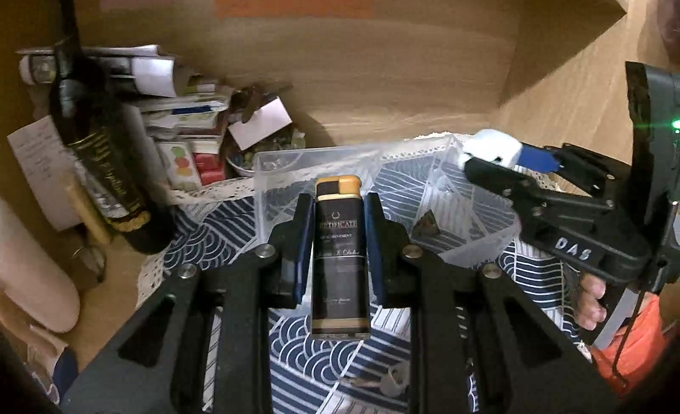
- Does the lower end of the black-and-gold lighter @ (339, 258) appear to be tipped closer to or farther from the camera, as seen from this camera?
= Closer to the camera
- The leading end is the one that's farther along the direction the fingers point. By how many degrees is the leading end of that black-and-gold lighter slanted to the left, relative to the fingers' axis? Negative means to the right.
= -1
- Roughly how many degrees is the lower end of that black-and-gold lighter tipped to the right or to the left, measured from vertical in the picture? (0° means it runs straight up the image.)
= 0 degrees
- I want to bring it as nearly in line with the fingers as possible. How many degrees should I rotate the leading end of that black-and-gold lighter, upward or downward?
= Turn it 31 degrees downward
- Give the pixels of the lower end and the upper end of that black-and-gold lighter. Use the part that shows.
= (339, 340) and (340, 175)
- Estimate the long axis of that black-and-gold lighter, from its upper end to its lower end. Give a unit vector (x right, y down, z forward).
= [0.00, 0.88, -0.48]
